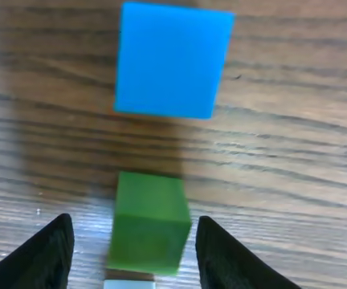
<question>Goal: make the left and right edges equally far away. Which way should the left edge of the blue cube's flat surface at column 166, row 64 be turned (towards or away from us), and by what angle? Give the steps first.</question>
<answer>Normal (right, down, forward): x=0.08, y=0.31, z=-0.95
Result: Turn it away from us by 3 deg</answer>
